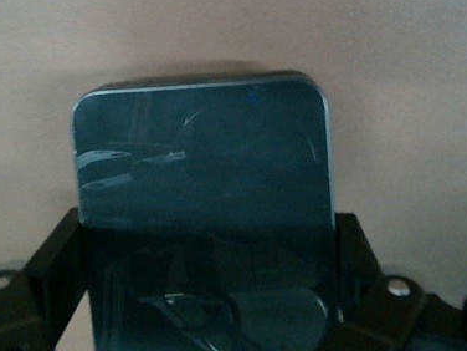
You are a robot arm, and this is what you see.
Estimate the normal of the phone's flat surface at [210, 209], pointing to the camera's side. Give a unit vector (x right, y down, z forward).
[-0.06, 0.29, -0.96]
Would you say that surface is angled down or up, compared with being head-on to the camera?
Down.
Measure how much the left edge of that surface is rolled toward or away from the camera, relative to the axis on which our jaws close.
Away by 2 degrees.
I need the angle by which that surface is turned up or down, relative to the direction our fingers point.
Up by 4 degrees.
